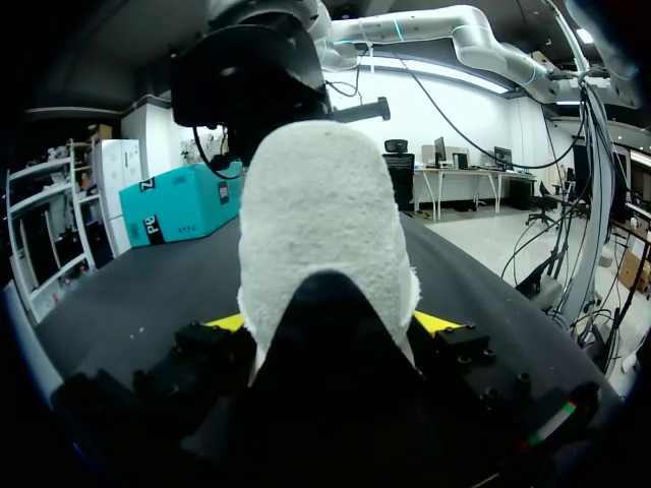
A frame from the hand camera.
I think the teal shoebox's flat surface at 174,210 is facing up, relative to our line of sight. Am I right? No.
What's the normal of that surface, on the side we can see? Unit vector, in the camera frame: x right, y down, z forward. x=0.06, y=0.36, z=-0.93
